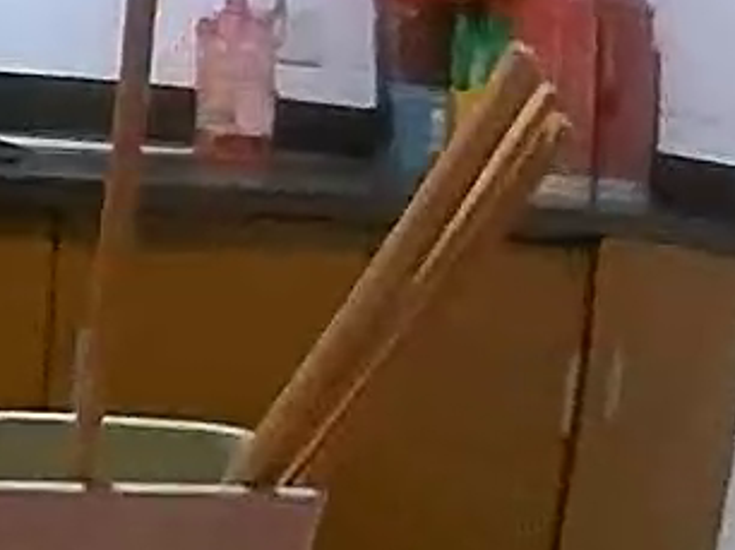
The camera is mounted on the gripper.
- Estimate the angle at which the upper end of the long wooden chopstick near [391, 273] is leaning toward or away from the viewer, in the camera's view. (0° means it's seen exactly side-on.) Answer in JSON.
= {"direction": "toward", "degrees": 7}
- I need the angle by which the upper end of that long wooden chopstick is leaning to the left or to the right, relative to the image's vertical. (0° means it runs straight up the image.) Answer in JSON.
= {"direction": "right", "degrees": 33}
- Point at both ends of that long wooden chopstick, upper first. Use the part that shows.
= [527, 52] and [243, 489]
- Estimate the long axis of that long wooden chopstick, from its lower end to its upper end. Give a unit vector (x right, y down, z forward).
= [0.57, -0.81, -0.13]
